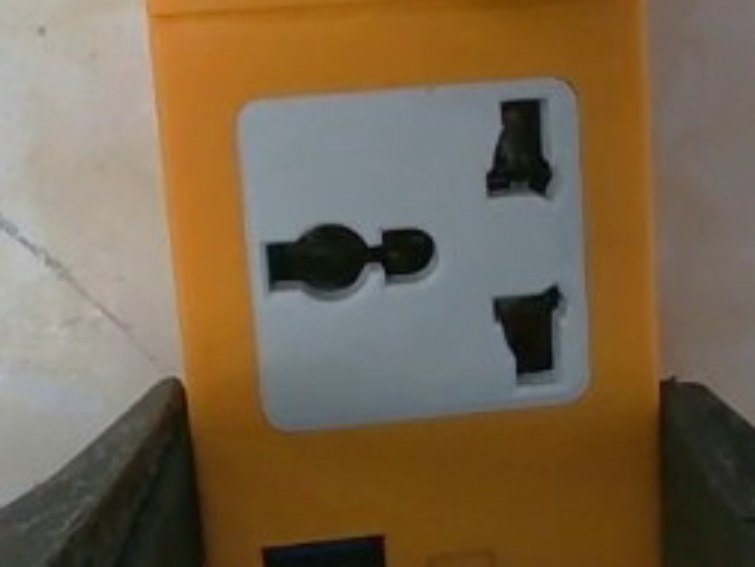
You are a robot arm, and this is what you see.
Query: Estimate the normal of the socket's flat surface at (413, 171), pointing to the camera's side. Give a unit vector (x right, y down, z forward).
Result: x=0.05, y=0.22, z=-0.98
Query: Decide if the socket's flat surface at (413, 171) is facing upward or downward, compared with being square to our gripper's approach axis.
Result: Upward
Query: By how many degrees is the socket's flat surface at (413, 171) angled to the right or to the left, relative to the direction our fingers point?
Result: To the right by 9 degrees
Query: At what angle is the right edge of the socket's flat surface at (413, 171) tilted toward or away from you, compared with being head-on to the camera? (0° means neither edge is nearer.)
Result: Away from me by 4 degrees
